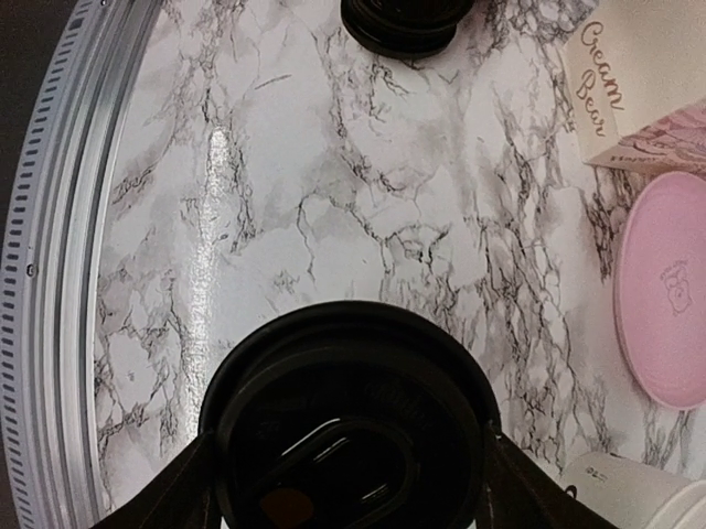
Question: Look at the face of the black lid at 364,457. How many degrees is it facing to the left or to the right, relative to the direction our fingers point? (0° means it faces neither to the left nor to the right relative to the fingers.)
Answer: 1° to the left

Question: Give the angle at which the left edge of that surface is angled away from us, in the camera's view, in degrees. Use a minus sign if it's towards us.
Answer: -2

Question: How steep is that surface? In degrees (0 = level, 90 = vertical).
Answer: 1°

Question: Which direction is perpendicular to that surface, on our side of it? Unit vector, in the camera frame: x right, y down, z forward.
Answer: (0.00, -0.10, -0.99)

